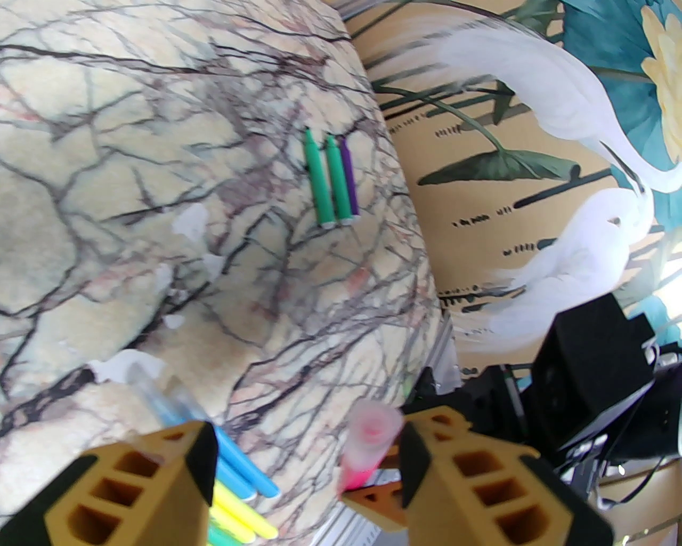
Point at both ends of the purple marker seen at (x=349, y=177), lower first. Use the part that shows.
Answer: (x=356, y=217) and (x=342, y=138)
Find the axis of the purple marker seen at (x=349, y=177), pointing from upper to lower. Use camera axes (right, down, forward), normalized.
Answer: [0.13, 0.98, -0.15]
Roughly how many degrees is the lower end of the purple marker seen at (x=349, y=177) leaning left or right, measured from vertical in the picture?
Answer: Right by 10 deg
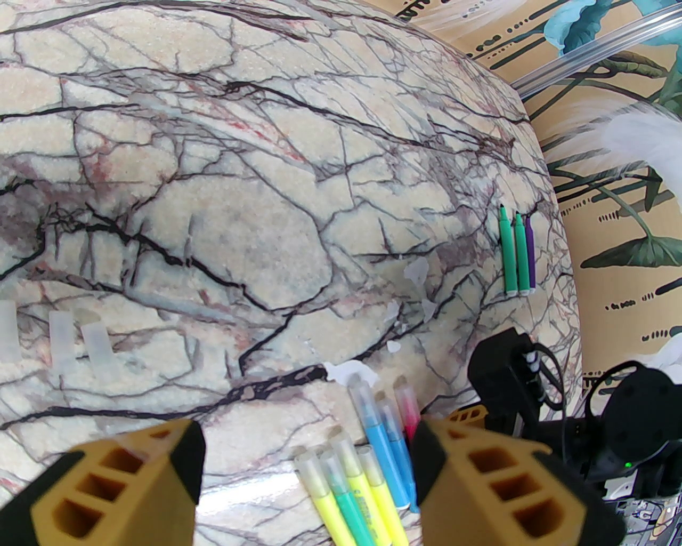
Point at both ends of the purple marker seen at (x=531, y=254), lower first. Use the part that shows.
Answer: (x=533, y=292) and (x=527, y=215)
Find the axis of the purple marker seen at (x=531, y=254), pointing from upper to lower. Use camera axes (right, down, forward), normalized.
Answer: [-0.13, 0.94, -0.32]
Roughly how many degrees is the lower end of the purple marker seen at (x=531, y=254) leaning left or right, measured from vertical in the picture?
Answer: Right by 4 deg
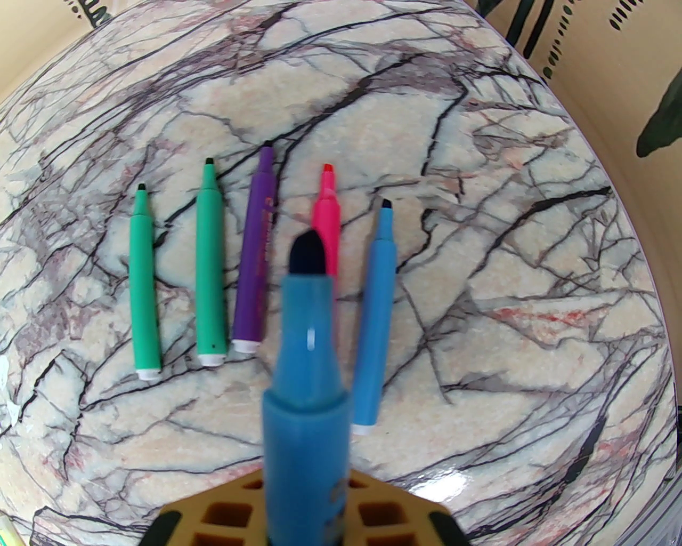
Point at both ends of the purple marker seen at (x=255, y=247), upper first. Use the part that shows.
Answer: (x=268, y=142) and (x=246, y=353)
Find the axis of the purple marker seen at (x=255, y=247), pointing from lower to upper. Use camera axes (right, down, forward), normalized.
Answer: [0.04, -0.97, 0.22]
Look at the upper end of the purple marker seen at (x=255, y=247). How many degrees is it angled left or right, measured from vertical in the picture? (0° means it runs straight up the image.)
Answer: Right by 6 deg
